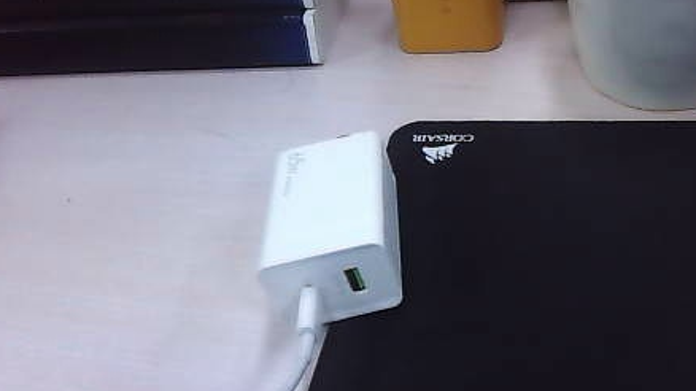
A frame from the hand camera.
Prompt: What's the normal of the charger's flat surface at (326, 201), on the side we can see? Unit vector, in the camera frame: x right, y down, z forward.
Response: x=-0.25, y=-0.77, z=-0.59

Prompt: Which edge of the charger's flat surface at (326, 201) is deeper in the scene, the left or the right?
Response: The left edge.

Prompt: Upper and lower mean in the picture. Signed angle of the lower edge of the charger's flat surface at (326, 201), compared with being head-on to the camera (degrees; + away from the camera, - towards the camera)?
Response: -52

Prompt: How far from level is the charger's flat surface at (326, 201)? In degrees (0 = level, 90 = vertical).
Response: 1°.

